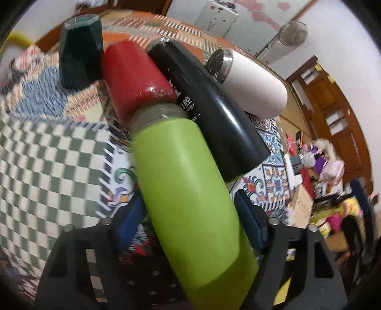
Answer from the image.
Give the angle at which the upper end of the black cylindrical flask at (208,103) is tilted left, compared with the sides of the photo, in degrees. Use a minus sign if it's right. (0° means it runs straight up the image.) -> 34
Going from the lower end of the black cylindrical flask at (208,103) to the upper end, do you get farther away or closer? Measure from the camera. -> Farther away.
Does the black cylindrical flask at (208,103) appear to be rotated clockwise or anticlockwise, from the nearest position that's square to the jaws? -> Anticlockwise.
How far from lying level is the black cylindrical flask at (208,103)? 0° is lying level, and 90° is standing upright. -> 3°.
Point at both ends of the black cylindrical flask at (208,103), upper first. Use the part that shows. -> (160,41) and (249,172)
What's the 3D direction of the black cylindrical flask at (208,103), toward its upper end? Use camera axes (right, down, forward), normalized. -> [-0.48, -0.87, 0.13]
